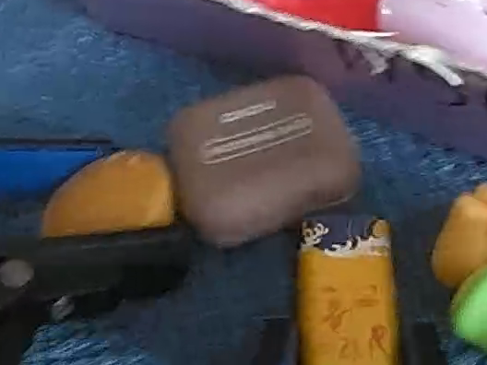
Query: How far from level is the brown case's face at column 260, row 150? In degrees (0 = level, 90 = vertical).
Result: 1°
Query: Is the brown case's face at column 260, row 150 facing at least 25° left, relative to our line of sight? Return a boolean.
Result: false
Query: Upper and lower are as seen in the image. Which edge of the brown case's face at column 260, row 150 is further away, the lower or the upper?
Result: upper
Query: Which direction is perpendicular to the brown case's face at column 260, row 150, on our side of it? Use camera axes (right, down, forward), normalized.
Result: (-0.20, -0.62, -0.76)
